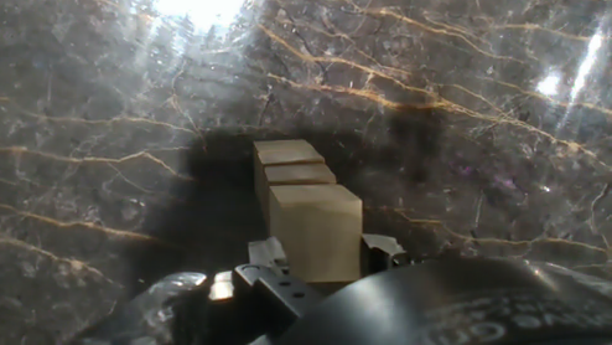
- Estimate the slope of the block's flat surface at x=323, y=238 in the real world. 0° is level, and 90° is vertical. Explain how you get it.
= Normal (right, down, forward): x=0.10, y=0.09, z=-0.99
Up: x=0.18, y=0.22, z=-0.96
Result: 9 degrees
